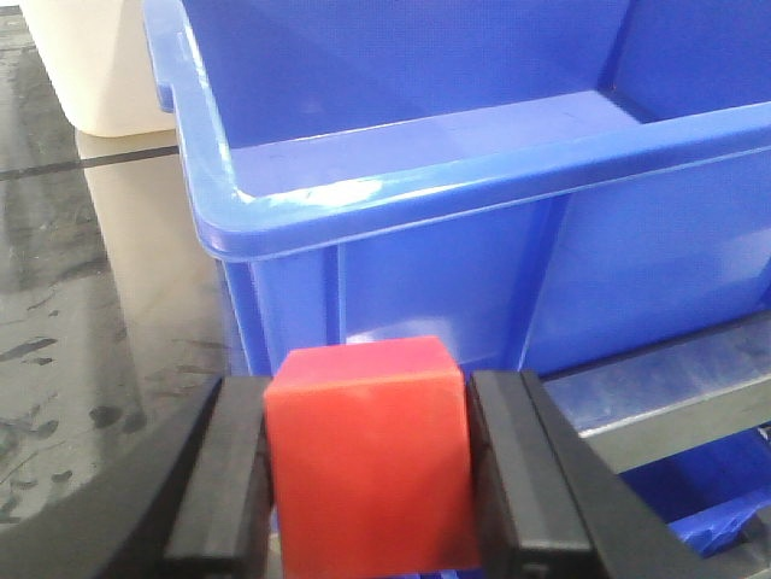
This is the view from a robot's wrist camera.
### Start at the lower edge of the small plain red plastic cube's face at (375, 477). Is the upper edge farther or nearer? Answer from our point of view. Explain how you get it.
Normal (right, down, forward): [0.09, 0.10, -0.99]
Result: nearer

